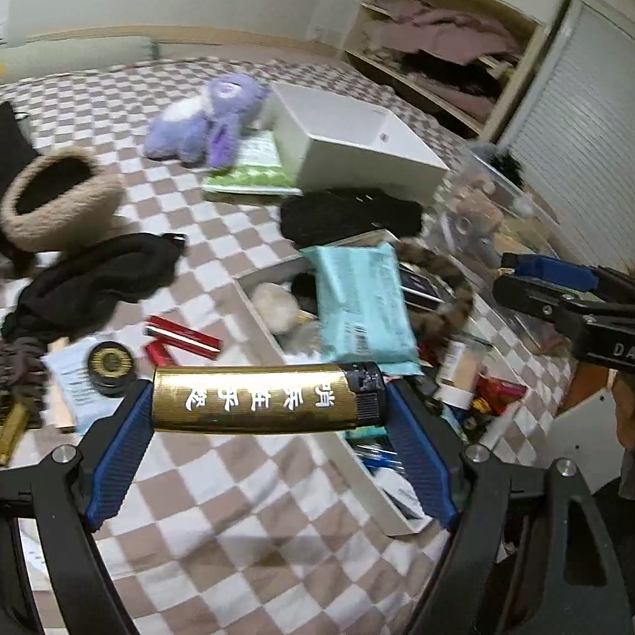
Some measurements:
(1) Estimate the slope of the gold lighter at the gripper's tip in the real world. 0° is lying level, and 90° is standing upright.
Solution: 13 degrees
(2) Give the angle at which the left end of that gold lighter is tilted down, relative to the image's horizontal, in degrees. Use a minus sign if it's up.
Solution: 2
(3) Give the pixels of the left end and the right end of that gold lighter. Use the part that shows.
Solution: (150,401) and (384,394)
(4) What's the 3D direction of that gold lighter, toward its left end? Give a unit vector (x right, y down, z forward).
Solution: [-0.99, 0.03, -0.17]
